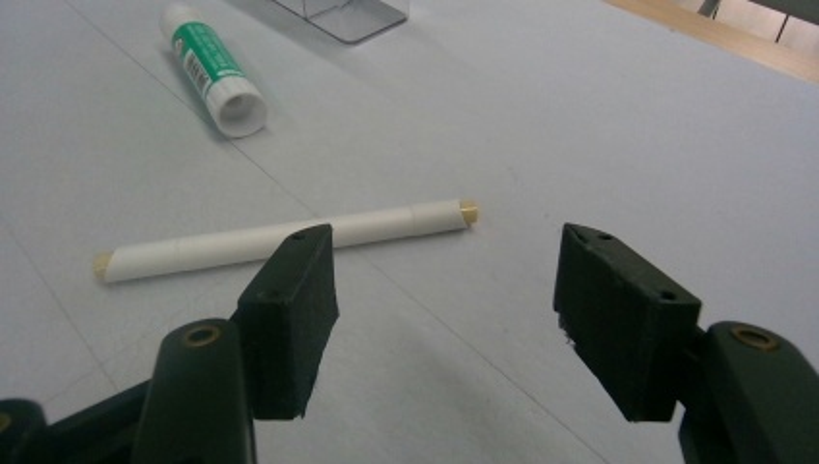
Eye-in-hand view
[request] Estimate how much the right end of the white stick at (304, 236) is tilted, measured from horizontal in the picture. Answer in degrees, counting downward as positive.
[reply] -8
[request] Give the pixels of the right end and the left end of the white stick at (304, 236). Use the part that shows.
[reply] (476, 211) and (94, 266)
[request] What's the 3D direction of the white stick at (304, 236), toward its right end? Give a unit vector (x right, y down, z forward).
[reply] [0.97, -0.14, 0.20]
